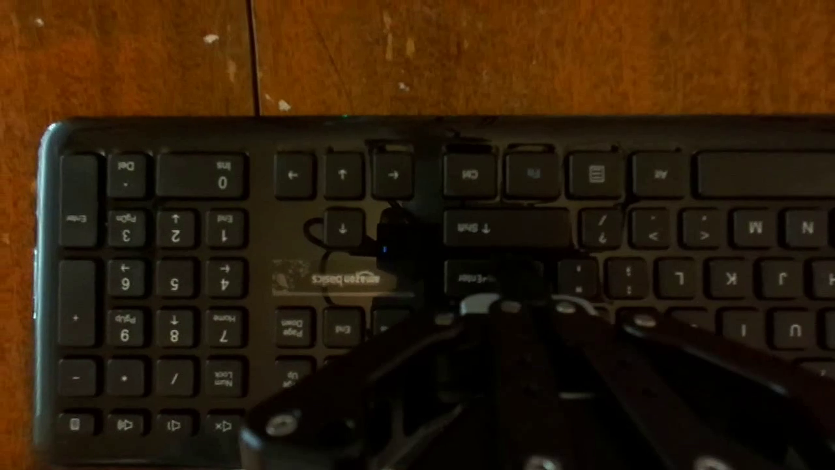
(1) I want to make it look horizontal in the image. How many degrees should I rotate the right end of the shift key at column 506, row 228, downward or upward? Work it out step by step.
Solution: Ends: right column 571, row 225; left column 443, row 231
Result: turn it 2 deg down
